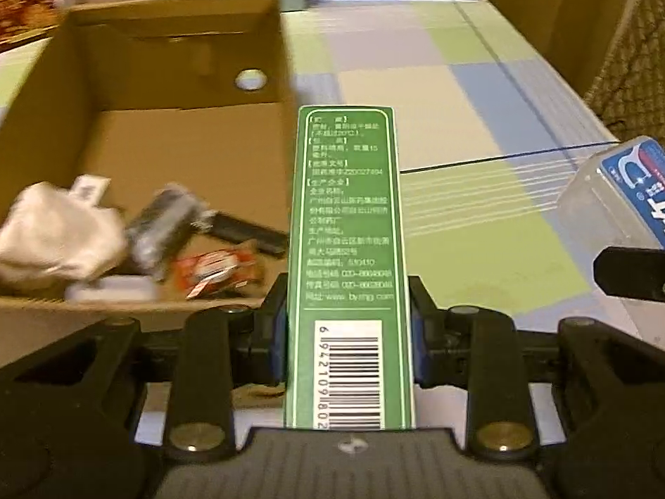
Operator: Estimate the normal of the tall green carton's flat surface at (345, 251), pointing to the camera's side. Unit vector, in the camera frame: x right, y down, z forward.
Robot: (-0.01, -0.47, -0.88)
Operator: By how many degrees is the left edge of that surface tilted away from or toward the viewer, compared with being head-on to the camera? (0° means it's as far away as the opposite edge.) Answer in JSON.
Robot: {"direction": "toward", "degrees": 1}
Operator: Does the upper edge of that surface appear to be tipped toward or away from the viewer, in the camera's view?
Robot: Away.
